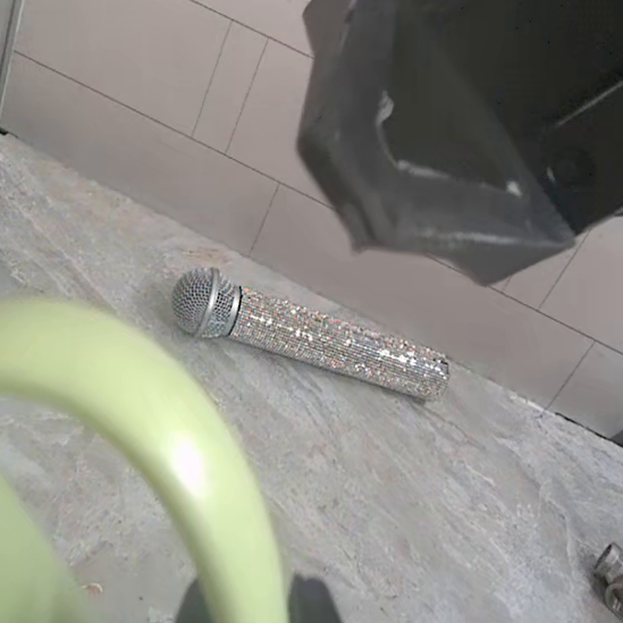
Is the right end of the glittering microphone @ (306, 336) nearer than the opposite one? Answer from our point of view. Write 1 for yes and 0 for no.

0

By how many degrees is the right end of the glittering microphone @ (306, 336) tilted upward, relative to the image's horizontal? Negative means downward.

-17

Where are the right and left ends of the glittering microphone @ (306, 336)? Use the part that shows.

(446, 380) and (172, 294)

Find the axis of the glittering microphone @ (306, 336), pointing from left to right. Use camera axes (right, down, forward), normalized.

[0.90, 0.26, 0.35]

